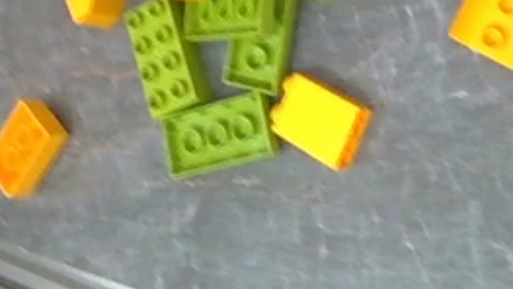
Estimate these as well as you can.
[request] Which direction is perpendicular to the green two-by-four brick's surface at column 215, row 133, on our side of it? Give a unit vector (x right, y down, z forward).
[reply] (-0.47, 0.05, -0.88)
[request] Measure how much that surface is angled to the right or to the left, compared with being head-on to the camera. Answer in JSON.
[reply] {"direction": "left", "degrees": 31}
